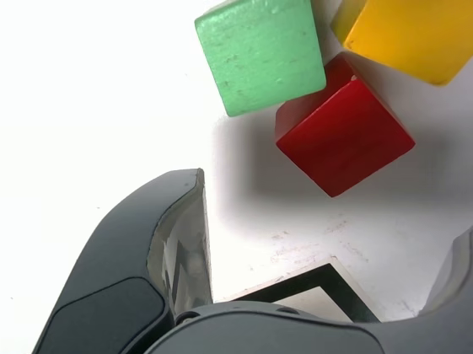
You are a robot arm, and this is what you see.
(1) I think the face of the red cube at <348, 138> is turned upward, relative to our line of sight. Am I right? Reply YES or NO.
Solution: NO
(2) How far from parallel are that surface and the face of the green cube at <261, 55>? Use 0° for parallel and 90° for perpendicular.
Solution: 2°
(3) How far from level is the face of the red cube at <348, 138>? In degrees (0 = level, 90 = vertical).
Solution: 0°
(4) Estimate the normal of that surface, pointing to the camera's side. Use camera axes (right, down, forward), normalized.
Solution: x=-0.10, y=0.53, z=-0.84
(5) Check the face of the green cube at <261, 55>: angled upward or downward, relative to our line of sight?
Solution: Down
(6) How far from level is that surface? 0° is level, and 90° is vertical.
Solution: 2°
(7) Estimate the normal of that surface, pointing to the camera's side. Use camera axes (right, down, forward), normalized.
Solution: x=-0.08, y=0.56, z=-0.83
